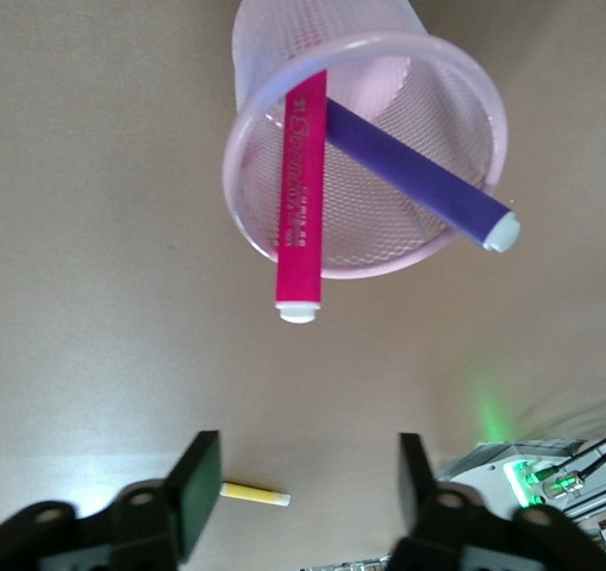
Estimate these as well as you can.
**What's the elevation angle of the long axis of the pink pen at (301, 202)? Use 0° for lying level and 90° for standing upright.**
54°

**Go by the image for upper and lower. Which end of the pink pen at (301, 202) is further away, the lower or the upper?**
upper

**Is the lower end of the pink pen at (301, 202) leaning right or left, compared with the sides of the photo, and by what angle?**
2° left

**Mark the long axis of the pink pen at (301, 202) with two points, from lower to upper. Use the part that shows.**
(297, 323) and (305, 70)

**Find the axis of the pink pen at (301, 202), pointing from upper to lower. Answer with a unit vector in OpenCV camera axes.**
x=-0.03, y=0.99, z=-0.10

